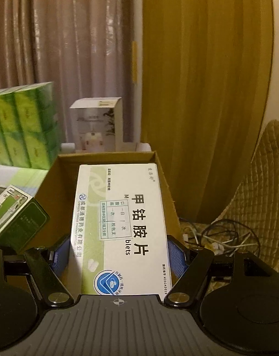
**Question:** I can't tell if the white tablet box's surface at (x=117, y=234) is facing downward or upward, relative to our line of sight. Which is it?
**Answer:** up

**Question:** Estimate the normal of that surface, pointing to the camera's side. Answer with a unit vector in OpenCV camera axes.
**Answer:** (0.03, -0.65, -0.76)

